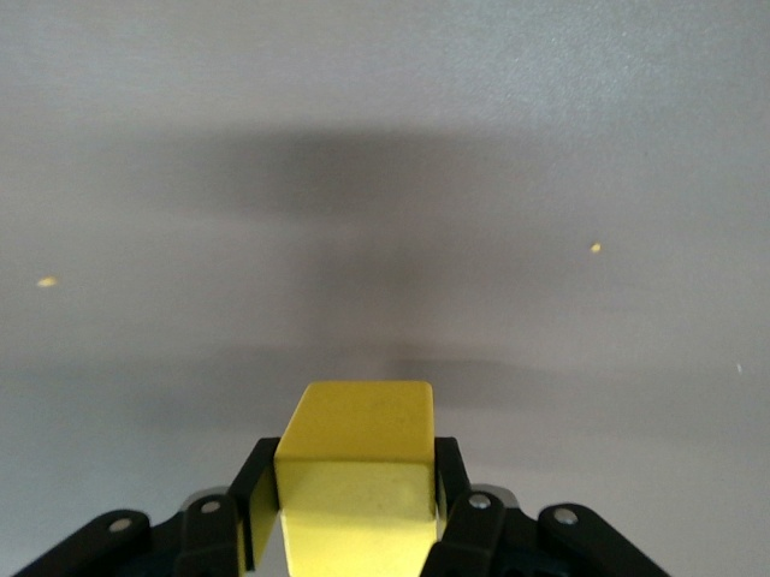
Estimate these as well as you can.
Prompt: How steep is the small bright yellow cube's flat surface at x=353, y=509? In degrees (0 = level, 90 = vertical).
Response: 6°

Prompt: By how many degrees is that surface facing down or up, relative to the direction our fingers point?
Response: 8° down

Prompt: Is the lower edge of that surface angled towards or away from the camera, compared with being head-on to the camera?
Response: away

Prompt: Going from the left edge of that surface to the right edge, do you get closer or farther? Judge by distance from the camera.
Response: closer

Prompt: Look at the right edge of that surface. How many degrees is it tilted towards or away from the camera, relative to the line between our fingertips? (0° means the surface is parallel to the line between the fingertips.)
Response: 6° towards

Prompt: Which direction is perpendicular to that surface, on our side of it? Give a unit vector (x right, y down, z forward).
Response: (-0.09, 0.24, -0.97)

